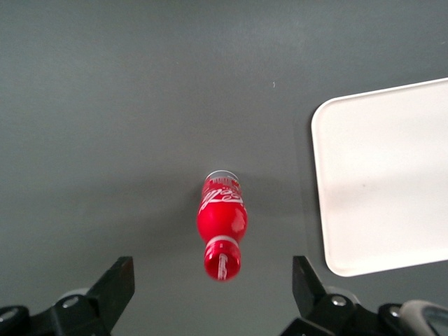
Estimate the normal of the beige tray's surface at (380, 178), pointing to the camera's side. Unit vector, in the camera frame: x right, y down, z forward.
x=0.01, y=0.22, z=-0.98
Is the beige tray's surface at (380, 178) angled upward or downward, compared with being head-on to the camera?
down
